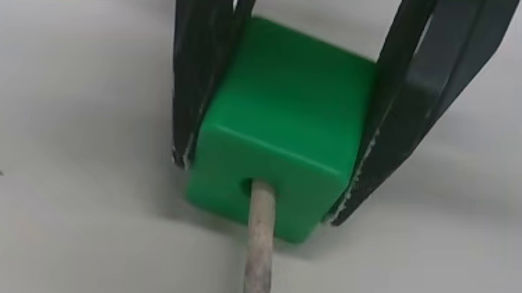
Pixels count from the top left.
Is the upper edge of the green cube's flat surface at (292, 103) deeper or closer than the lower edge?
Deeper
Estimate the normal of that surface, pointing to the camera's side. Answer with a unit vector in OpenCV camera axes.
x=0.25, y=-0.60, z=-0.76
